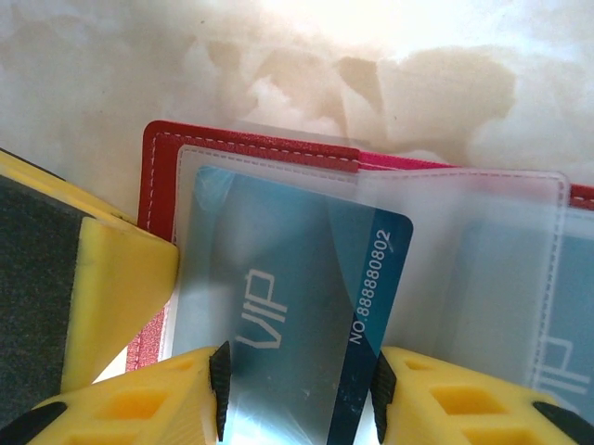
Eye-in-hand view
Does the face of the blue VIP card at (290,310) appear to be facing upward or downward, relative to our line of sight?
Downward
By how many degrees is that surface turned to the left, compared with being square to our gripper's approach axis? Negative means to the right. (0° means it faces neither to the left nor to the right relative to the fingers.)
21
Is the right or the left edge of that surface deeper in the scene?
The left edge
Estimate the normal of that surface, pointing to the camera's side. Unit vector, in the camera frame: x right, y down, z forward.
[-0.34, 0.11, -0.93]
